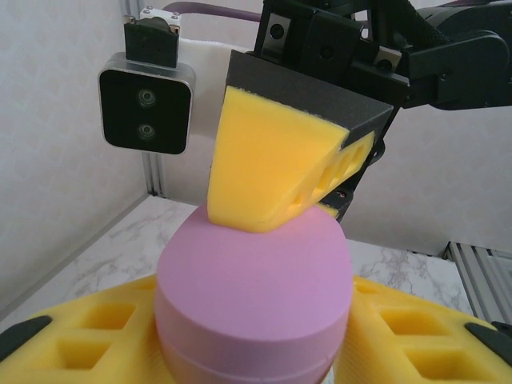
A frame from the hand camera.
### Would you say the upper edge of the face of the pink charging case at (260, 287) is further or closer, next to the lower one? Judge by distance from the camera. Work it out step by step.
Normal (right, down, forward): x=0.09, y=-0.90, z=-0.42
Result: Further.

